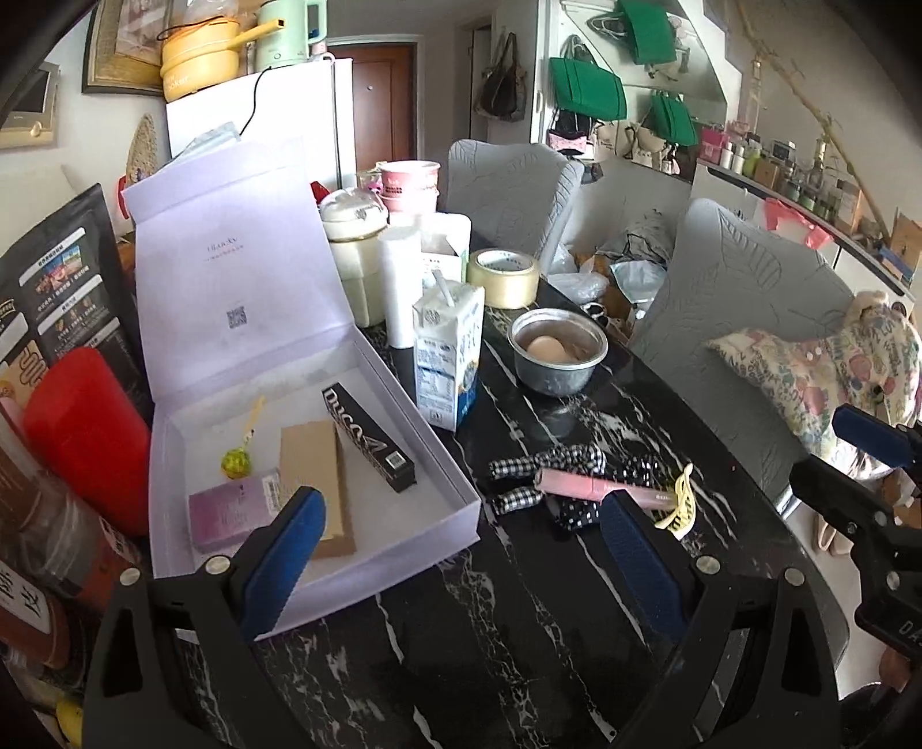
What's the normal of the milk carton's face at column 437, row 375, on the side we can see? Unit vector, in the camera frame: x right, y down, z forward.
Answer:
(-0.37, 0.58, -0.73)
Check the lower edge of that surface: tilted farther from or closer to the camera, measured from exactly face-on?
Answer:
Farther from the camera.
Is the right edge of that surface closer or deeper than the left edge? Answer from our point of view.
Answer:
Closer.
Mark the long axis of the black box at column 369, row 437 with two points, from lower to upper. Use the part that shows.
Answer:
column 412, row 485 and column 327, row 387
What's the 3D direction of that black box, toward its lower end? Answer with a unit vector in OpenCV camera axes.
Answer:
(0.67, 0.50, -0.54)
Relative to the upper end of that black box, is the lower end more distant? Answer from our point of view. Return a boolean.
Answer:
False
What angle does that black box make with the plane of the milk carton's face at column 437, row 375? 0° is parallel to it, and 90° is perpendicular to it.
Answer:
26 degrees.
